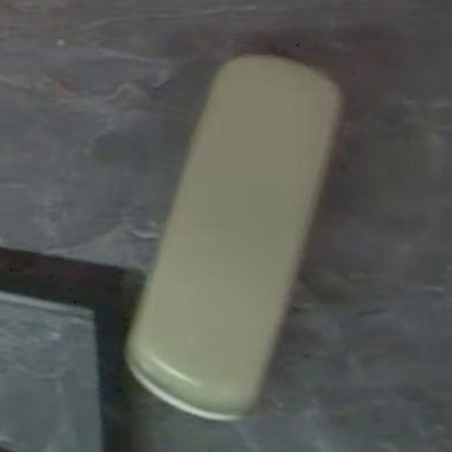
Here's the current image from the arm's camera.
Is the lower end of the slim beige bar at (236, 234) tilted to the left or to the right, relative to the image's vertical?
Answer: Left.
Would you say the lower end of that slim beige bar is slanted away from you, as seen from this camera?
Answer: No.
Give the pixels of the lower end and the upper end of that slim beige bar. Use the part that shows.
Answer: (191, 413) and (280, 58)
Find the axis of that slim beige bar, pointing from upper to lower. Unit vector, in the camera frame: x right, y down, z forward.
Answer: x=-0.27, y=0.92, z=-0.29
